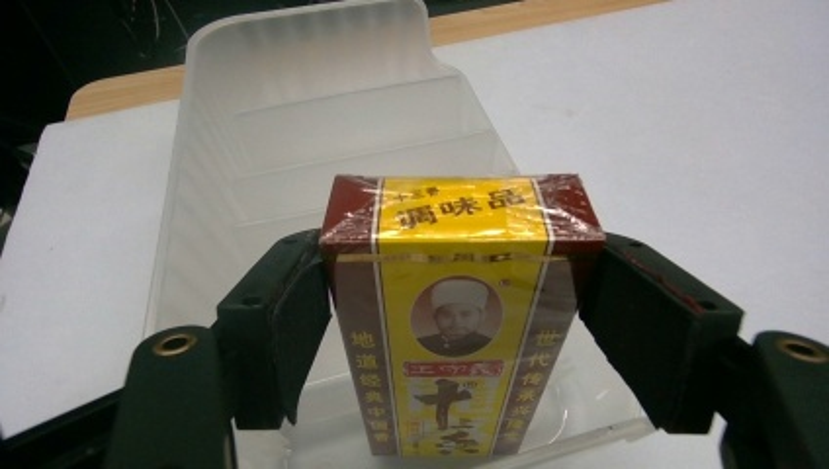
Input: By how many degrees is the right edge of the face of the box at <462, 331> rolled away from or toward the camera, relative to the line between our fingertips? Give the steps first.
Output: Normal (right, down, forward): (0.01, 0.61, -0.79)
Line between the fingertips: (1.00, 0.00, 0.00)
Result: 0 degrees
